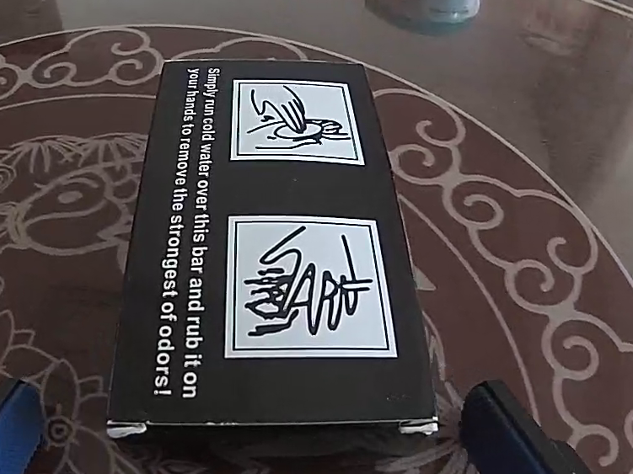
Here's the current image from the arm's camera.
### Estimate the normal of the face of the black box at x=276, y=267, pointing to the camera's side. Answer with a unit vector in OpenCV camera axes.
(0.10, -0.58, -0.81)

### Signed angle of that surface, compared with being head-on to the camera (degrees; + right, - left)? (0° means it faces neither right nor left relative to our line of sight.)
3

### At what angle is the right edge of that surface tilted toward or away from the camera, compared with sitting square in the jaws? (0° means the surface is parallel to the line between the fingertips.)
1° toward

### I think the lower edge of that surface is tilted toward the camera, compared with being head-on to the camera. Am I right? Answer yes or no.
yes

